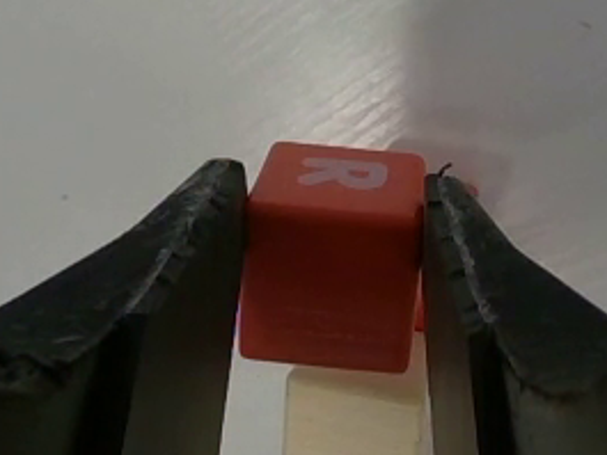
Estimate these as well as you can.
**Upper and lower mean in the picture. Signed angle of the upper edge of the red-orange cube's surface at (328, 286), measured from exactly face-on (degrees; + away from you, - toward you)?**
-29

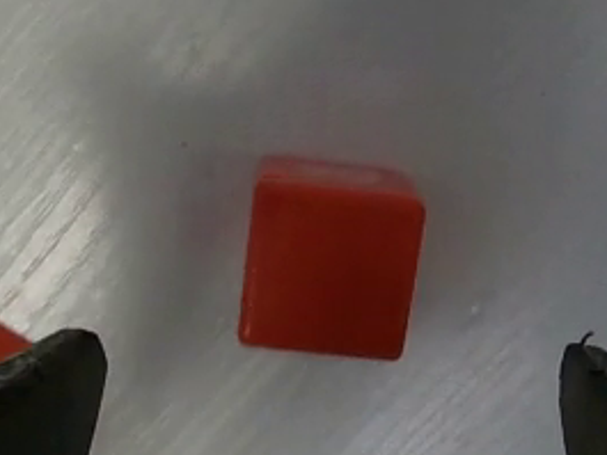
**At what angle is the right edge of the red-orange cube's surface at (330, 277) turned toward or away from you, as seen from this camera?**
3° away from me.

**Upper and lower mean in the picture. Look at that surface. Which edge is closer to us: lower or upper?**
The upper edge.

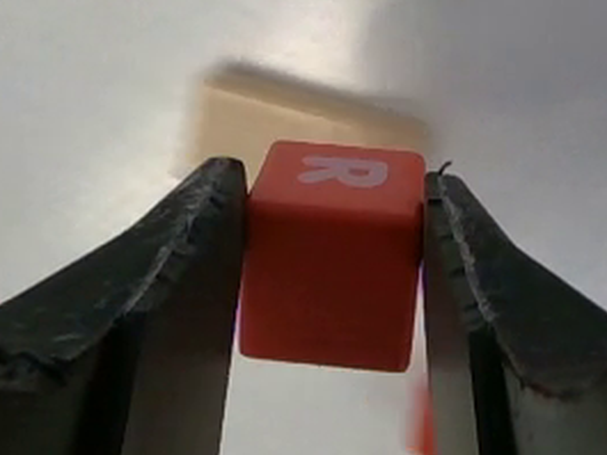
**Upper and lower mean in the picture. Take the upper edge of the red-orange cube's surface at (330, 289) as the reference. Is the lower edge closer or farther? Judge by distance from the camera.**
Farther.

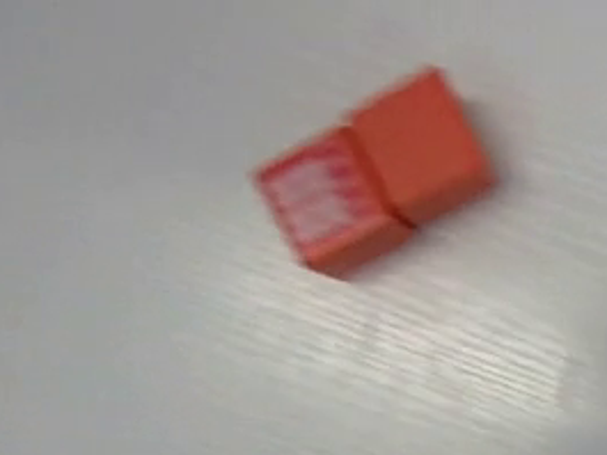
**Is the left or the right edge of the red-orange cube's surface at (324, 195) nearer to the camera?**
The right edge.

